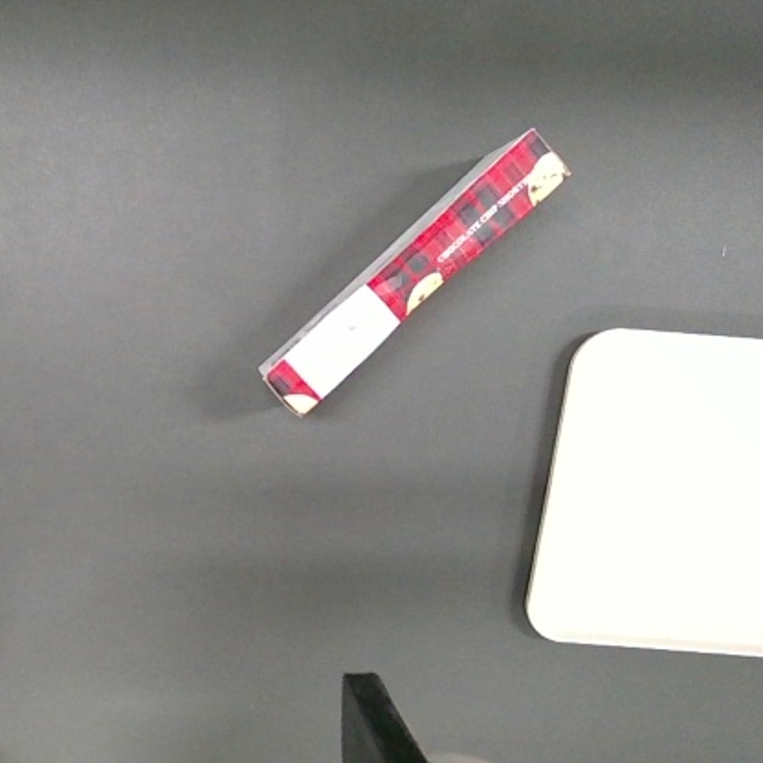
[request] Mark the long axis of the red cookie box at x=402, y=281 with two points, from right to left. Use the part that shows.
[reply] x=551, y=146 and x=276, y=395
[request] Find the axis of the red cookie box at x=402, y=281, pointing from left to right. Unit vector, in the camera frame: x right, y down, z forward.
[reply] x=0.73, y=-0.67, z=0.12
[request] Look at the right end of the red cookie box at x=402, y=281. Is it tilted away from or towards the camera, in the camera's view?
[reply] Away.
